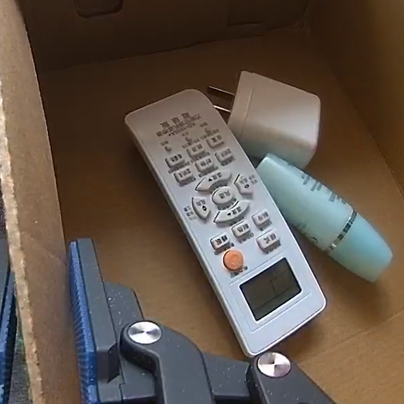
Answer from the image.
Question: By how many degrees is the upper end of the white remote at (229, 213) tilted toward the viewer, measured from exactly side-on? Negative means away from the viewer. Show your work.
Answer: Ends: upper (158, 94); lower (290, 336)
Axis, lower to upper (right, down, forward): (-0.48, -0.86, 0.17)
Result: -7

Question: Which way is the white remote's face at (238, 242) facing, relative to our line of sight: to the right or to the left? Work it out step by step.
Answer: Normal (right, down, forward): (0.24, -0.32, -0.92)
Result: To the right.

